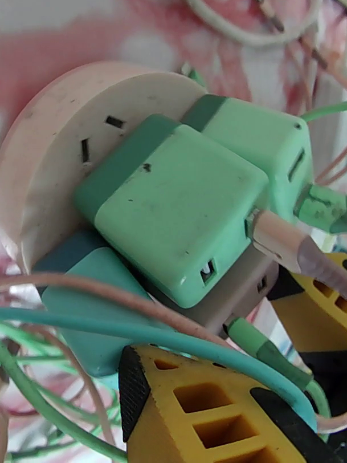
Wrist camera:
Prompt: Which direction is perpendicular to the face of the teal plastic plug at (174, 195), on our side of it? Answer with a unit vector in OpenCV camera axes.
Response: (-0.13, -0.43, -0.89)

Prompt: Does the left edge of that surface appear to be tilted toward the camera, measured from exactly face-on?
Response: no

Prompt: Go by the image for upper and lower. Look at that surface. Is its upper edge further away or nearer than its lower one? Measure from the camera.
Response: further away

